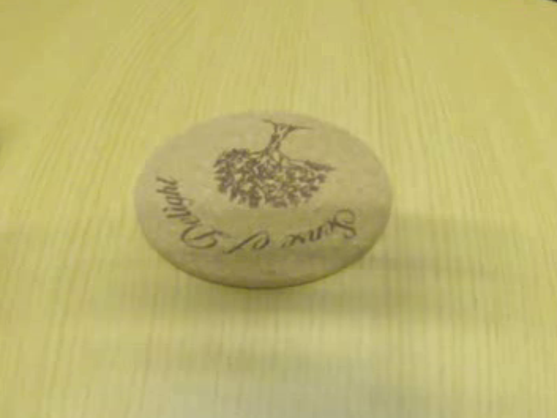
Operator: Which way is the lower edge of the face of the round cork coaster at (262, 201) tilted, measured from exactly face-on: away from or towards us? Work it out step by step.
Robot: Normal (right, down, forward): x=0.02, y=-0.63, z=-0.78
Result: towards
